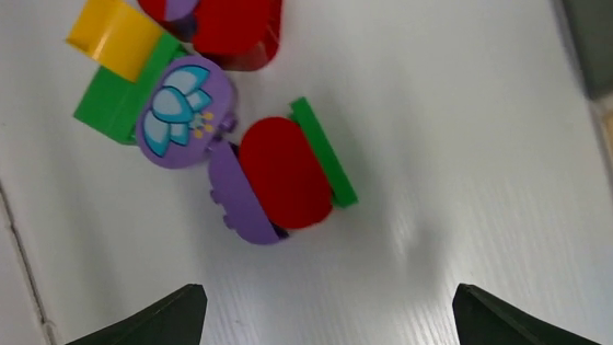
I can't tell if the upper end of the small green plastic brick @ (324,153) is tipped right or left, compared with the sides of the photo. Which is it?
Left.

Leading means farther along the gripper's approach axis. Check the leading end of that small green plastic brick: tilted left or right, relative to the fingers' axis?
Left.

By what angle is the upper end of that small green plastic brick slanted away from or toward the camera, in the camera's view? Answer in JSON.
{"direction": "away", "degrees": 9}

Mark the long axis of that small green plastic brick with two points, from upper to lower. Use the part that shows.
(296,100) and (351,204)

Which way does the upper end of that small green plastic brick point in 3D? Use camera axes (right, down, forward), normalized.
x=-0.46, y=-0.88, z=0.13

